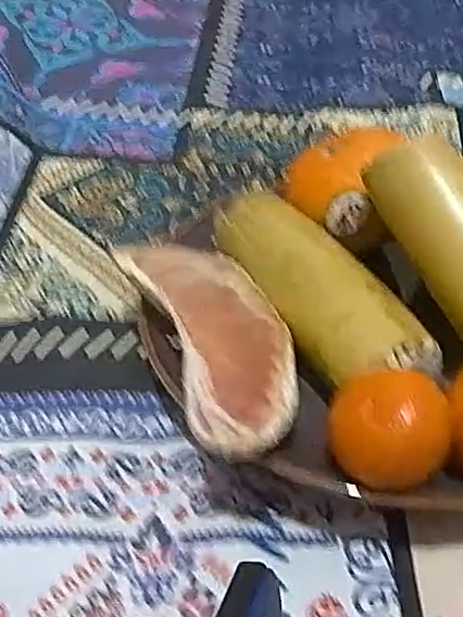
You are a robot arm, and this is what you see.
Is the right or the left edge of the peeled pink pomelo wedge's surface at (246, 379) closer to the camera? The left edge.
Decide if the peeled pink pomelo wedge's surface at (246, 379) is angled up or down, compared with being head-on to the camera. Up.
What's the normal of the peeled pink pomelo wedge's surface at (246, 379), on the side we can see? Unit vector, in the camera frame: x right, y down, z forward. [0.42, -0.75, -0.52]
